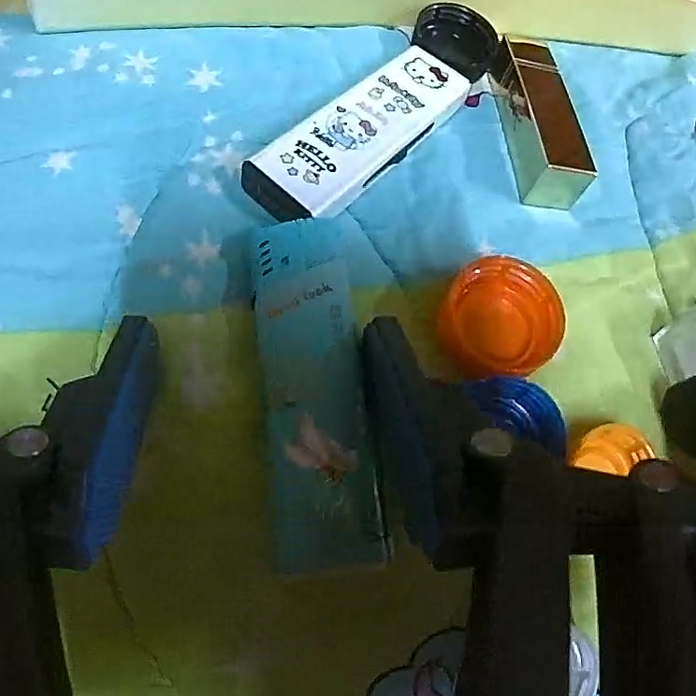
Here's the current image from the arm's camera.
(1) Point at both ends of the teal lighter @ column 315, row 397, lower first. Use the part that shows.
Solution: column 326, row 572 and column 301, row 220
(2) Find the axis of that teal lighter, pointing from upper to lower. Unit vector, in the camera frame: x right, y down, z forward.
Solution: [0.10, 0.93, -0.34]
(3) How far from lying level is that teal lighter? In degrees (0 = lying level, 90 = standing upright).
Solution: 0 degrees
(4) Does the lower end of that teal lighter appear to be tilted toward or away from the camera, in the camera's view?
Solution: Toward
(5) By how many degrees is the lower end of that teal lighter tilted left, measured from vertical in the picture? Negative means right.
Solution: -4
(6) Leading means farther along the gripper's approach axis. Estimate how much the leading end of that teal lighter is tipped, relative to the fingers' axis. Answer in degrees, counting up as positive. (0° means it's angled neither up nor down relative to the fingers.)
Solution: 37
